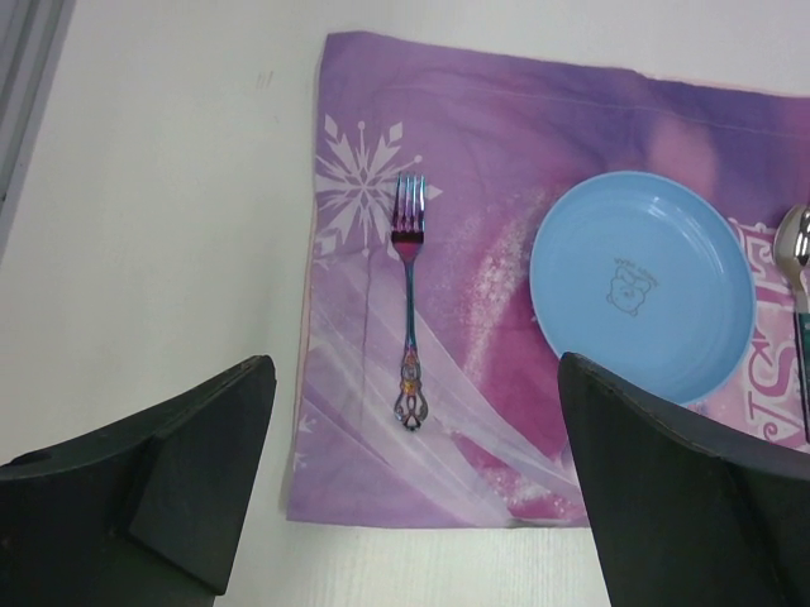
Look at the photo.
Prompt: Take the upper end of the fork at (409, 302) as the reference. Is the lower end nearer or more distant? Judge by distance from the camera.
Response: Nearer.

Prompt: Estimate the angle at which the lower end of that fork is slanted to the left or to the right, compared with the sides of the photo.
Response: To the right by 1°.

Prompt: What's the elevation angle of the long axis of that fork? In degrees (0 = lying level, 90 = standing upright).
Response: 1°.

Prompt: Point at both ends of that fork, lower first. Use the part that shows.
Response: (412, 430) and (407, 173)

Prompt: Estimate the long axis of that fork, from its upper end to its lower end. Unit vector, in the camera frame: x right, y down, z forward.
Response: [0.02, 0.98, -0.20]

